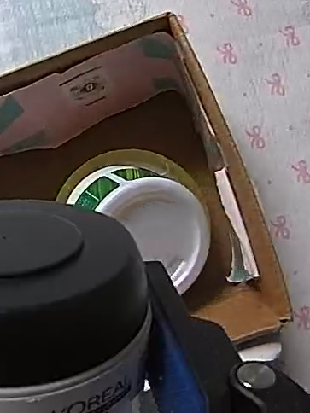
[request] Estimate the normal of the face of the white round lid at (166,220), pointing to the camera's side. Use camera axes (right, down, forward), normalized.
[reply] [0.24, 0.25, -0.94]
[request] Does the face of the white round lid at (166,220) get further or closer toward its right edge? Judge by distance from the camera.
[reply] further
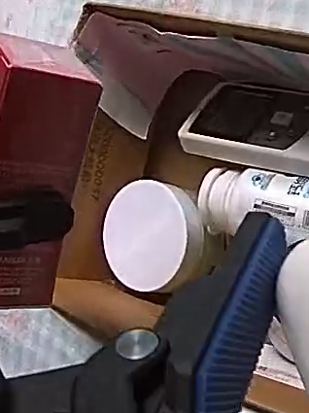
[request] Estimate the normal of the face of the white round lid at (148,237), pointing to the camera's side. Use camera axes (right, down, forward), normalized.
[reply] [-0.59, -0.11, -0.80]
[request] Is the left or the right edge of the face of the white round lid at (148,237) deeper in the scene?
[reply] left
